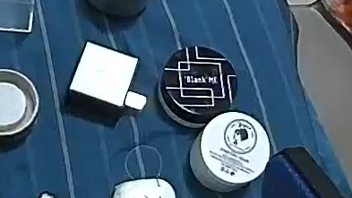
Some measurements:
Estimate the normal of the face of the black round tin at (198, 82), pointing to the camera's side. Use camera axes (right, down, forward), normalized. (0.24, -0.42, -0.88)
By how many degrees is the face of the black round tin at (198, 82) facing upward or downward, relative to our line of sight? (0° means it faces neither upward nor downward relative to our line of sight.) Upward by 27 degrees.
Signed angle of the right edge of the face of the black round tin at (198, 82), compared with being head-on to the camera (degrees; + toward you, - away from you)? -18
